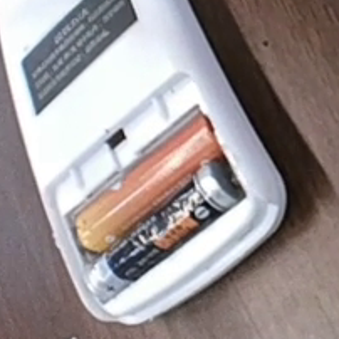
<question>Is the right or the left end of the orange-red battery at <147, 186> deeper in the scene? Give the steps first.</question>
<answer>Ends: right <214, 128>; left <81, 245>
Axis, left to right (right, down, forward): (0.69, -0.59, -0.42)
Result: left</answer>
